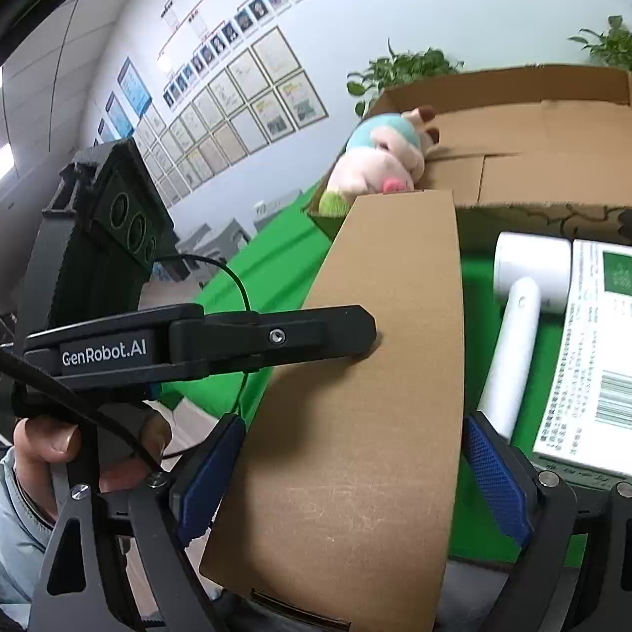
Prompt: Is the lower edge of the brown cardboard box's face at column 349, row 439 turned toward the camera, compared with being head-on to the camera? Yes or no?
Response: Yes.

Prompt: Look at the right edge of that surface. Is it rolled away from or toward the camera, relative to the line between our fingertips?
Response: Toward.

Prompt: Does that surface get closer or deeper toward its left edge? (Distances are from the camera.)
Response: Deeper.

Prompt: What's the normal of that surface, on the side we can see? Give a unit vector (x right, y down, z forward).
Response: [-0.25, -0.68, -0.69]

